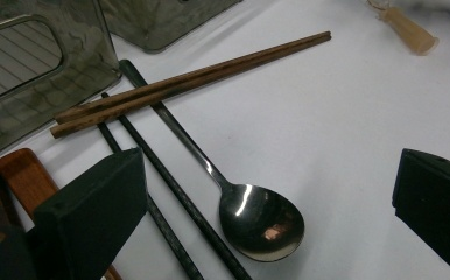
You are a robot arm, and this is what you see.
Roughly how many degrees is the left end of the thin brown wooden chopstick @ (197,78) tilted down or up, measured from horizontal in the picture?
down by 18°
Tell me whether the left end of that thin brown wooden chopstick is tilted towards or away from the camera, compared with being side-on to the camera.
towards
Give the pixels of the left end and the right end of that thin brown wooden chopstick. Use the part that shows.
(49,128) and (330,35)
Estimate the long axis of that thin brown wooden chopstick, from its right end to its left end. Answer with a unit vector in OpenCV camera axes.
x=-0.84, y=0.40, z=-0.37
